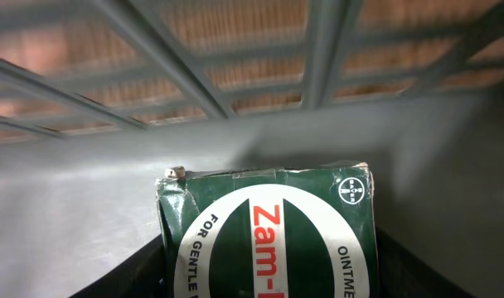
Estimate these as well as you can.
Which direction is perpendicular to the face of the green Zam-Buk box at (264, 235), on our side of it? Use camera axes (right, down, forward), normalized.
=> [-0.13, -0.04, -0.99]
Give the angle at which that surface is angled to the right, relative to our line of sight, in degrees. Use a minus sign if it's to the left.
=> -5
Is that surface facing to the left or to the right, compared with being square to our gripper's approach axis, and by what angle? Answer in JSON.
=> {"direction": "left", "degrees": 5}
